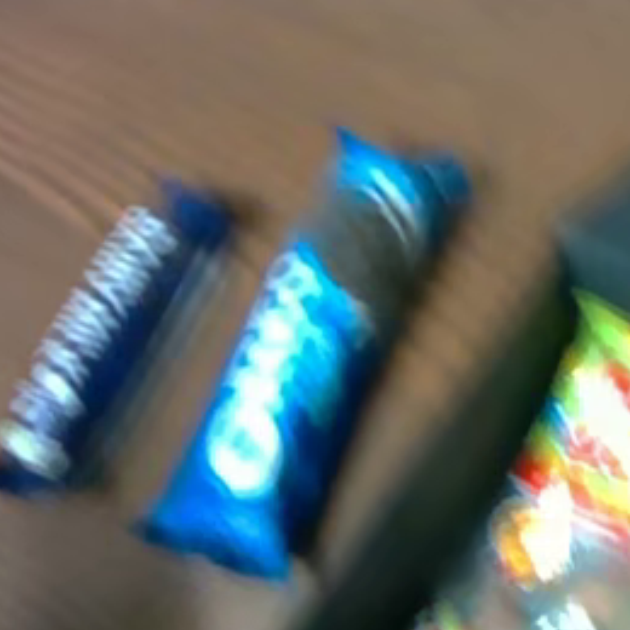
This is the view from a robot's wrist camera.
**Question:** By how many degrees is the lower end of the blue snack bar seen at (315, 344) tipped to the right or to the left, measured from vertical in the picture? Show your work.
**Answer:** Ends: lower (211, 562); upper (414, 138)
Result: 26 degrees left

